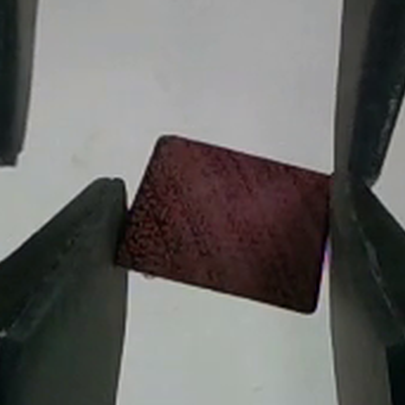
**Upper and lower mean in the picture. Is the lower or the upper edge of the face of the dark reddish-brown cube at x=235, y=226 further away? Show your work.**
Normal (right, down, forward): (0.12, -0.66, -0.75)
Result: The upper edge

